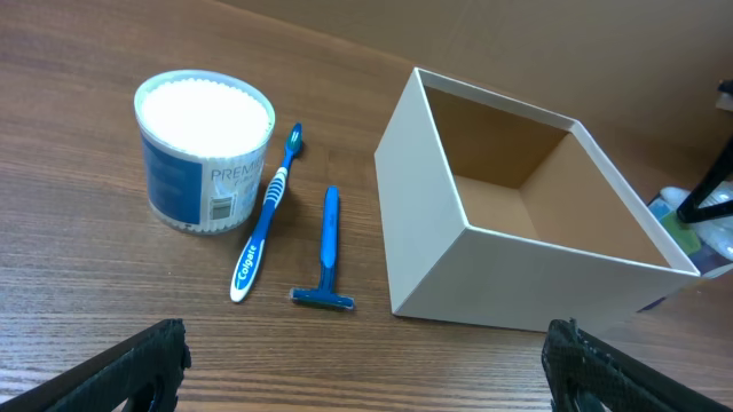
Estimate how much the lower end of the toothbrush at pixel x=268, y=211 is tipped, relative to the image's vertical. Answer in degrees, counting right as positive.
-21
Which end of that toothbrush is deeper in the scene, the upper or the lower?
Upper
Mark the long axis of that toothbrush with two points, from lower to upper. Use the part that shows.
x=234, y=301 and x=301, y=124
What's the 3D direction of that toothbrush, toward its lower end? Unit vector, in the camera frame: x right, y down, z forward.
x=-0.08, y=0.70, z=-0.71
